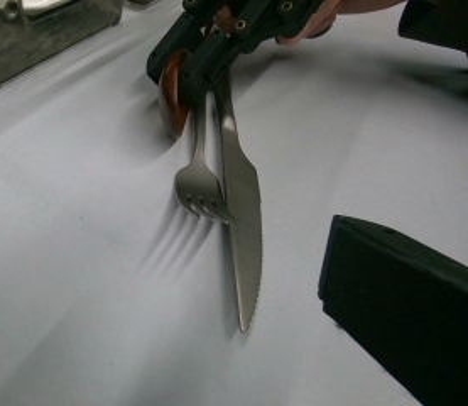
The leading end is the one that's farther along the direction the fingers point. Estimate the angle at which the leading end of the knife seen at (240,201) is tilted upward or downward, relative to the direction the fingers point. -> up by 31°
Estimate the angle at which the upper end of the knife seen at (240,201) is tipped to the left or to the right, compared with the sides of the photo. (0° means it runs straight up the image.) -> left by 8°
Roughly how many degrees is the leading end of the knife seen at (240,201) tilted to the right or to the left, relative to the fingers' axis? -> right by 9°
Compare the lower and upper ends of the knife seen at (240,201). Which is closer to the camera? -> lower
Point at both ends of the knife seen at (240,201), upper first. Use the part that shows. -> (222,74) and (257,330)
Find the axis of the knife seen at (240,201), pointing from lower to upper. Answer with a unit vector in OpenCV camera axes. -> [-0.09, -0.74, 0.67]
